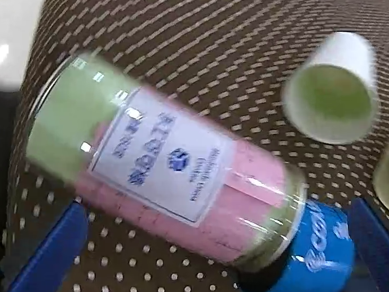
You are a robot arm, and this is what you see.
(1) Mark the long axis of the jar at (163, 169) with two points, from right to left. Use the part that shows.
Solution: (293, 235) and (40, 93)
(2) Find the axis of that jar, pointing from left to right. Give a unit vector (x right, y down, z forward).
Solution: x=0.85, y=0.49, z=0.17
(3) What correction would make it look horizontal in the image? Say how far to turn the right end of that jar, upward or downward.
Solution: Turn it upward by 29 deg
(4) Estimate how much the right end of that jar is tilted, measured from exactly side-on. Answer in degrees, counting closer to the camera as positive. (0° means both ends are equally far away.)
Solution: -9
